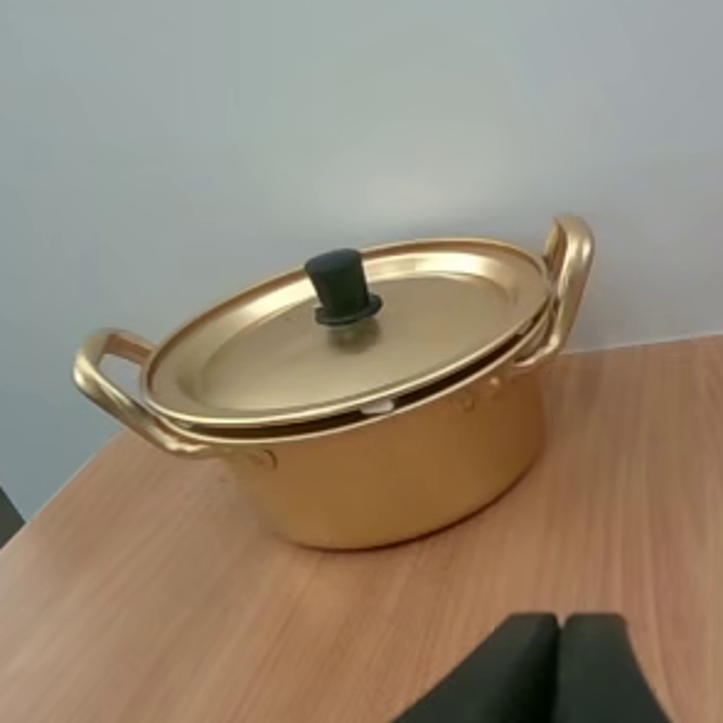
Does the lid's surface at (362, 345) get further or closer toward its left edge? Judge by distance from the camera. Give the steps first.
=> Normal (right, down, forward): [-0.30, -0.87, -0.40]
Result: further
